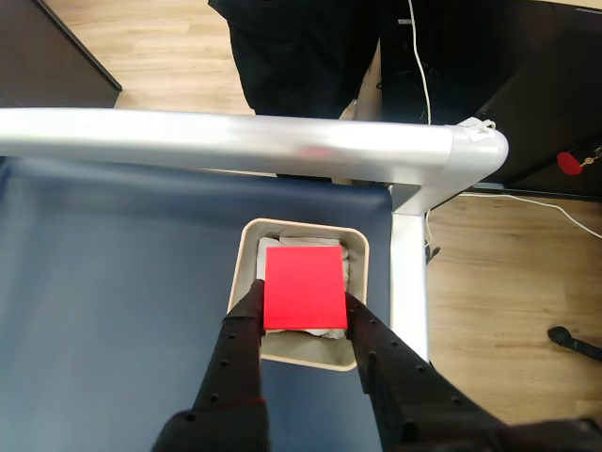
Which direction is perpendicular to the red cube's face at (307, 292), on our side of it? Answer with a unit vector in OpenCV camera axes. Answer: x=0.03, y=-0.30, z=-0.95
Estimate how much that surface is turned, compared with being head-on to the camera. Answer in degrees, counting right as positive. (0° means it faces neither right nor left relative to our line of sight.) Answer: 3
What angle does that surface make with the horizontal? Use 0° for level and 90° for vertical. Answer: 6°
